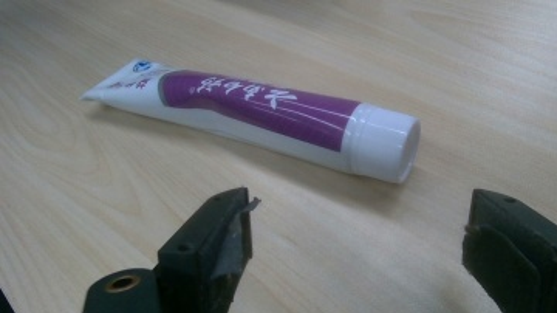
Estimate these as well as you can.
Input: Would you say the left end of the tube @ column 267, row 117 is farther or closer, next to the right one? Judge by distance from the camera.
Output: farther
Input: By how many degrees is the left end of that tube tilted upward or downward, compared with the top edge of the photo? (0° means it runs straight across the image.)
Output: up by 14 deg
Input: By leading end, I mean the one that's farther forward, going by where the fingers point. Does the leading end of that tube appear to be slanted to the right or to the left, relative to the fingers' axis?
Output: left
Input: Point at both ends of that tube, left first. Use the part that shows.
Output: column 86, row 72 and column 415, row 155
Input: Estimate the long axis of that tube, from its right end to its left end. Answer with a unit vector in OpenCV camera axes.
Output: [-0.80, -0.24, 0.54]
